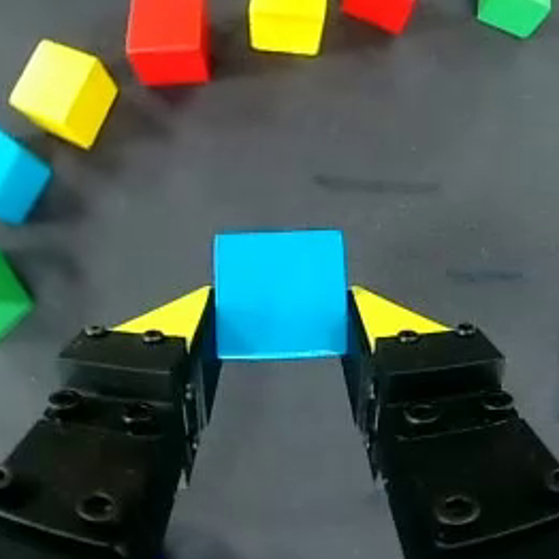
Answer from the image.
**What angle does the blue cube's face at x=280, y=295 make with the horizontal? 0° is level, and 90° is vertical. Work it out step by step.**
Normal (right, down, forward): [0.01, -0.12, -0.99]
Up: [0.01, -0.02, -1.00]
Result: 6 degrees.

